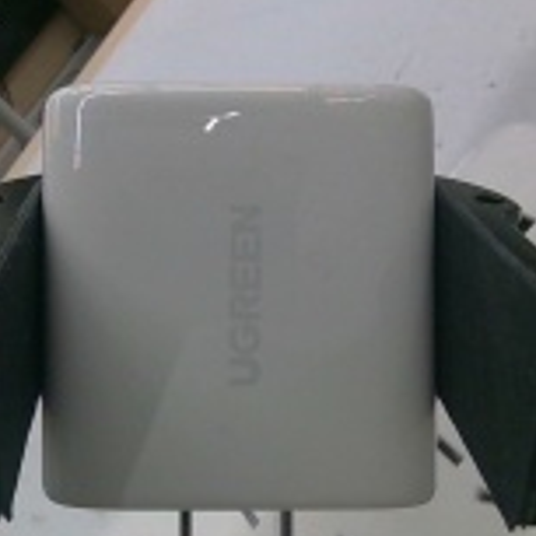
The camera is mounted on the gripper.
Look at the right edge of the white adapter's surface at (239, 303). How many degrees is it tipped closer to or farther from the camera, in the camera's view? 3 degrees farther
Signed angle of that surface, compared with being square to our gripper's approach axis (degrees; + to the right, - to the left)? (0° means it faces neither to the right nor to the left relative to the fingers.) -3
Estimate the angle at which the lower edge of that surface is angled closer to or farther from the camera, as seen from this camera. 3 degrees farther
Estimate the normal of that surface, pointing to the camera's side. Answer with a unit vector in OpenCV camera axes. (0.09, 0.01, -1.00)
